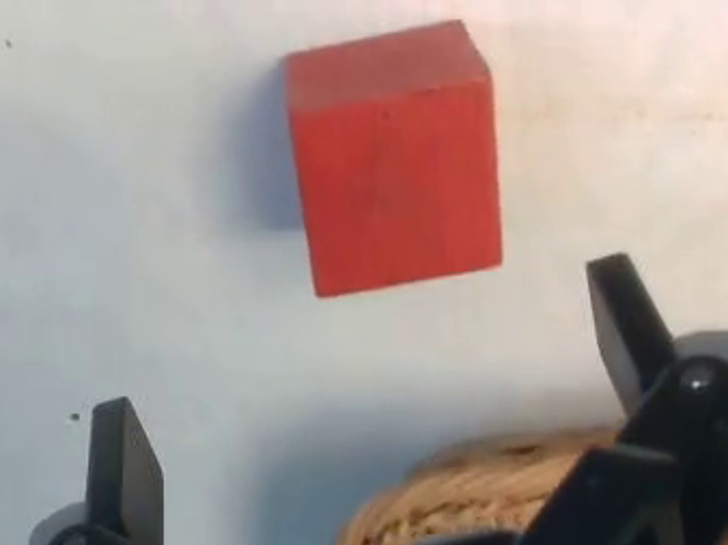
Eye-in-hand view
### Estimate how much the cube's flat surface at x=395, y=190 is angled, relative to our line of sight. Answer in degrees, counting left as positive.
-6

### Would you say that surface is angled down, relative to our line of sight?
yes

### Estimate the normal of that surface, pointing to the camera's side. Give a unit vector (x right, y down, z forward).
[0.08, 0.38, -0.92]

